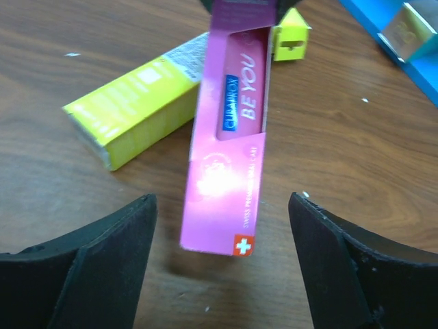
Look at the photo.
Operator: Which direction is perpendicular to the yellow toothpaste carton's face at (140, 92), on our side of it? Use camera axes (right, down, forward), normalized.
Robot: [0.19, -0.46, -0.87]
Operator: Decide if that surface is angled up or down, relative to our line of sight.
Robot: up
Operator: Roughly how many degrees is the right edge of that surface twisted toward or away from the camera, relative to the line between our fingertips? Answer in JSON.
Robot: {"direction": "away", "degrees": 12}
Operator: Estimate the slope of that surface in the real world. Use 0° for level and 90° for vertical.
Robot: 4 degrees
